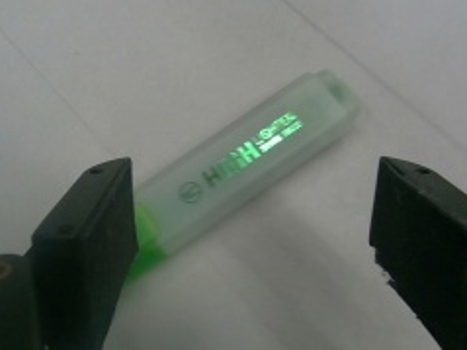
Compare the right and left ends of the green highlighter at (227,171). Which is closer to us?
Left
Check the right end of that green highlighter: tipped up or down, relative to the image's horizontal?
Up
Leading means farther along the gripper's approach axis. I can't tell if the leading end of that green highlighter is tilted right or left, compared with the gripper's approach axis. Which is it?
Right
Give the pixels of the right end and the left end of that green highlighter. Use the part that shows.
(345,83) and (111,259)
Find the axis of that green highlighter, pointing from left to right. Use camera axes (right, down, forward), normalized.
(0.77, -0.58, 0.26)
